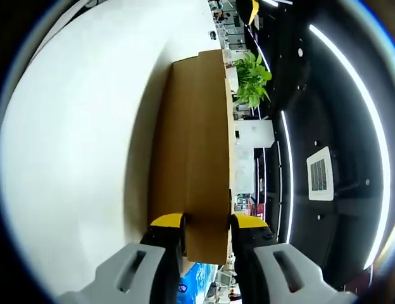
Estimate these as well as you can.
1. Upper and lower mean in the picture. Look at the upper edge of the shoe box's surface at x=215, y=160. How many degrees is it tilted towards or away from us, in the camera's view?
12° away from us
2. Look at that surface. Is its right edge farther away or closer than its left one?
closer
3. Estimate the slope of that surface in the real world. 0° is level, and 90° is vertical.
85°
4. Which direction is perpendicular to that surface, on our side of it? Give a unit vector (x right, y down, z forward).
(-0.40, -0.26, -0.88)
